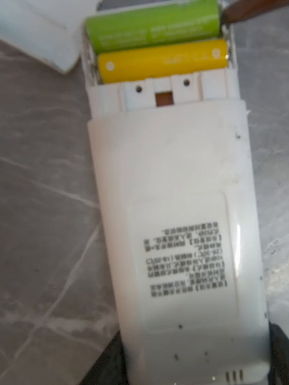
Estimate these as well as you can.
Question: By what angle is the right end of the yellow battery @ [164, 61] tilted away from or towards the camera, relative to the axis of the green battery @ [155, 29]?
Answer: away from the camera by 2°

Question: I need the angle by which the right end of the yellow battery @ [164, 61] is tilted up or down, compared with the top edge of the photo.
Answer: up by 8°

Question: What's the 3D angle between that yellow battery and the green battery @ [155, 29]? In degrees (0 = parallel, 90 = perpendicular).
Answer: 4°

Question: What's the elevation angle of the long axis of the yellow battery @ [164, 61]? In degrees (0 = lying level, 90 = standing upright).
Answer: 1°

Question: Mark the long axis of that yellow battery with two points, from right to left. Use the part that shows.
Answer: [227, 52] and [99, 70]

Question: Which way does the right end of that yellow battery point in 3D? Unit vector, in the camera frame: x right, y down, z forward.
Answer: (0.97, -0.15, -0.20)

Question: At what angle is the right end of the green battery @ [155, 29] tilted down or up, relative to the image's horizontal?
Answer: up by 4°

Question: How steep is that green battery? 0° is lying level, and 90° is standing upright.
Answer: 1°

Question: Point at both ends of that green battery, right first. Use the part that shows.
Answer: [219, 25] and [87, 33]

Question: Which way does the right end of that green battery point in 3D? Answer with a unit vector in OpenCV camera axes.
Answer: (0.98, -0.07, -0.21)

